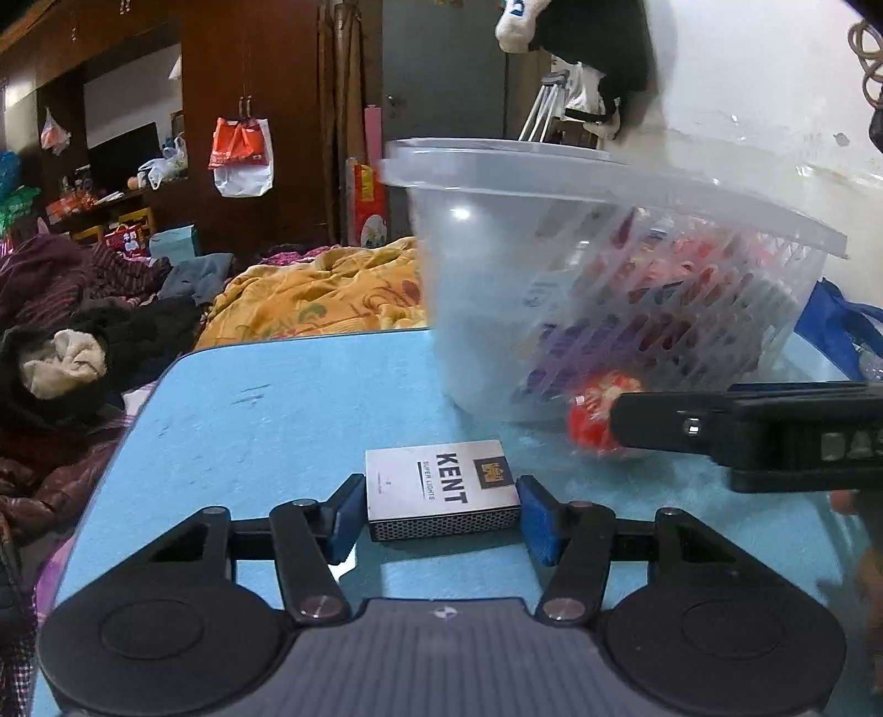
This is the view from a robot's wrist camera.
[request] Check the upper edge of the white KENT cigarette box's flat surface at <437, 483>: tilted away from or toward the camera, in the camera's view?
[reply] Away from the camera
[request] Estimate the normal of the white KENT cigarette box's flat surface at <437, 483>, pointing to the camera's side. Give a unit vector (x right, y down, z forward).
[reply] (-0.03, -0.81, -0.59)
